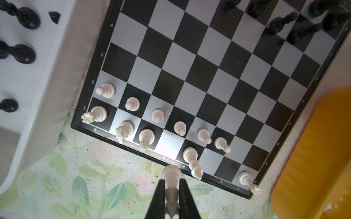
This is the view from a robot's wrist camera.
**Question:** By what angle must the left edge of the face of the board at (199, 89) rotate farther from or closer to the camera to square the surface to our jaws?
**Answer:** Turn it farther from the camera by 4°.

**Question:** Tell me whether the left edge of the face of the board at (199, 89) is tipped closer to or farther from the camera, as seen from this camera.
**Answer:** Closer.

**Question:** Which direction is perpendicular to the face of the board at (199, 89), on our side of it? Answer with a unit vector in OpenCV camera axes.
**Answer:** (0.10, 0.15, -0.98)

